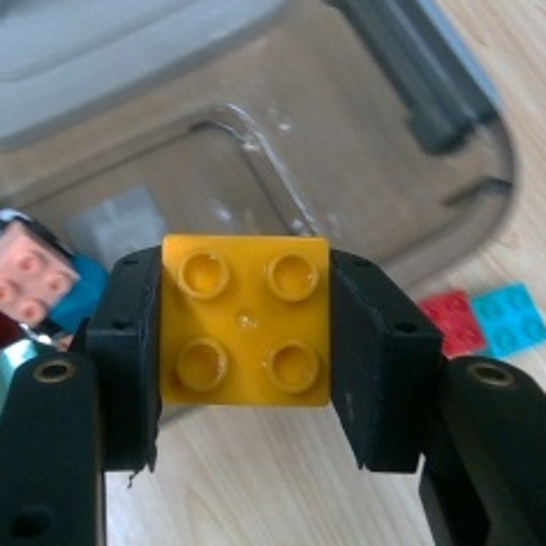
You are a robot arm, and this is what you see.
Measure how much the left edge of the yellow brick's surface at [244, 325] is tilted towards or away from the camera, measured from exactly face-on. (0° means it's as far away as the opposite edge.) 4 degrees towards
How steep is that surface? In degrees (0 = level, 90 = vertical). 10 degrees
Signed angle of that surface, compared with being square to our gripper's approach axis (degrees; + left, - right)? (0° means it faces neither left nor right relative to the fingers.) 2
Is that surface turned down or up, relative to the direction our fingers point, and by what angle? 22 degrees up
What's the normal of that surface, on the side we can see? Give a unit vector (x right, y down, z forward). (0.13, -0.06, -0.99)
